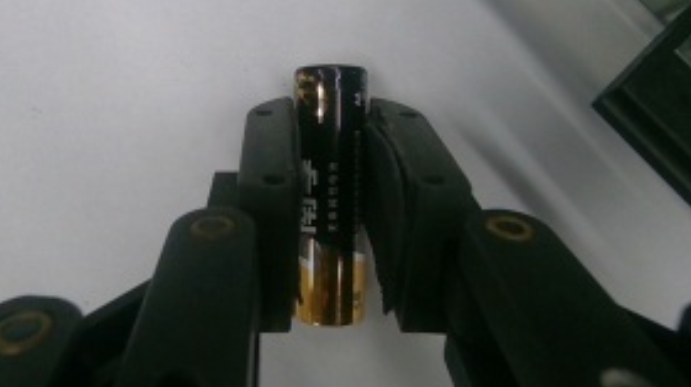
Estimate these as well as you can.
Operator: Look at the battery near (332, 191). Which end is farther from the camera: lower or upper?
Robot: lower
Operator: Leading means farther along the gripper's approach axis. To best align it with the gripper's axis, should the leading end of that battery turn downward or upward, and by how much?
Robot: turn it 75° down
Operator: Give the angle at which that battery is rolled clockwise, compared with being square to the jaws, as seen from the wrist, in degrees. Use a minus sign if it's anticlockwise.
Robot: 0
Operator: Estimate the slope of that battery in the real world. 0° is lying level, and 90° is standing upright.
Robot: 4°
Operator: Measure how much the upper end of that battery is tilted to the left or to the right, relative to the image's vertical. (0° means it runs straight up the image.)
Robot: 0°
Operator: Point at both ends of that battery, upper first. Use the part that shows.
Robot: (332, 65) and (331, 324)
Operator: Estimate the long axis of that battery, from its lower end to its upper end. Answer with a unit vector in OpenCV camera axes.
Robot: x=0.01, y=-0.99, z=-0.17
